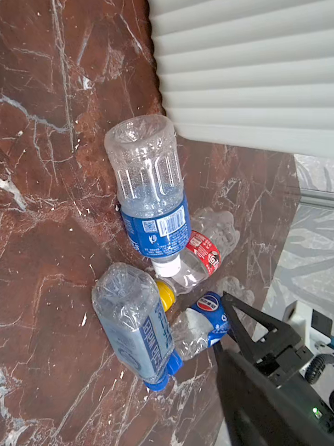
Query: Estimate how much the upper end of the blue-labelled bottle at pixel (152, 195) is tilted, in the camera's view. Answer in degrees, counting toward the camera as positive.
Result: 31
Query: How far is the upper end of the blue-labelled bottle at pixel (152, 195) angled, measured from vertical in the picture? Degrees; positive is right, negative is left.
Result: -10
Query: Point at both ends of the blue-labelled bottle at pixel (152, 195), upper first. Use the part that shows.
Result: (137, 116) and (166, 277)
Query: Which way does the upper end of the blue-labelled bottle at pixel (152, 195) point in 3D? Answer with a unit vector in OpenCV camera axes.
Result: (-0.13, -0.82, -0.56)
